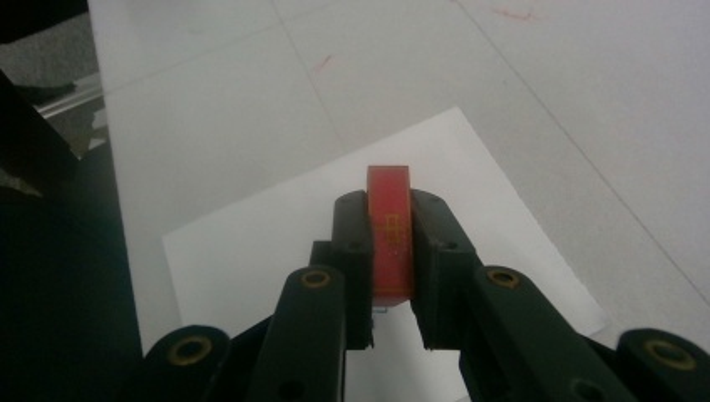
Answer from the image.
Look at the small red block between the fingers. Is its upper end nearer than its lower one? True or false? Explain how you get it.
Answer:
Ends: upper (x=391, y=166); lower (x=392, y=305)
Axis, lower to upper (right, down, forward): (0.04, -0.91, 0.41)
Result: False.
